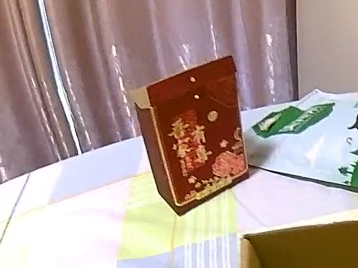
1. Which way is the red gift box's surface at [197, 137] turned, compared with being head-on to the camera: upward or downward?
down
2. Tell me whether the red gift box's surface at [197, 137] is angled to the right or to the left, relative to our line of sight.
right
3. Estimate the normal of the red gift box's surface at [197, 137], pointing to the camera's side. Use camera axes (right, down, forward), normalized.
(0.39, 0.32, -0.86)
